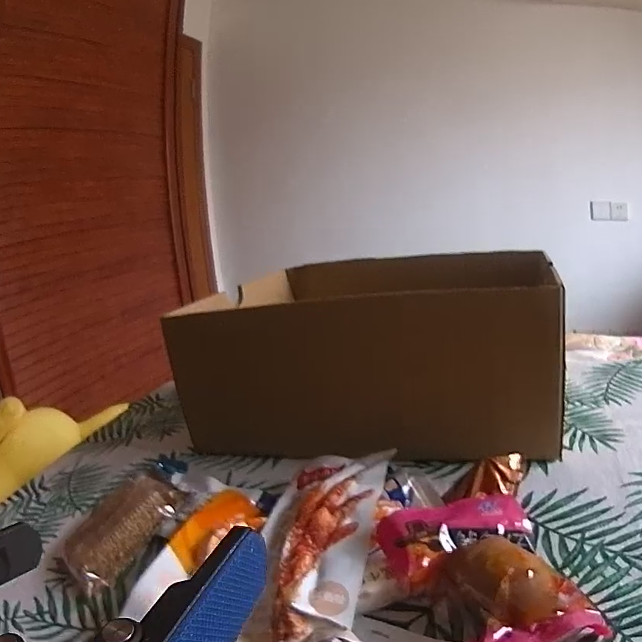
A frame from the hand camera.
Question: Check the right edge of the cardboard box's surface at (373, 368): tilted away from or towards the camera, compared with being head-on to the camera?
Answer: Towards.

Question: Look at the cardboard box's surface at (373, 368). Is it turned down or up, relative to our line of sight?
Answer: Down.

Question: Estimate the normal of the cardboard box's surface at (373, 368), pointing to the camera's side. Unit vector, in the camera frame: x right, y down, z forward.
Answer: (-0.37, 0.29, -0.88)

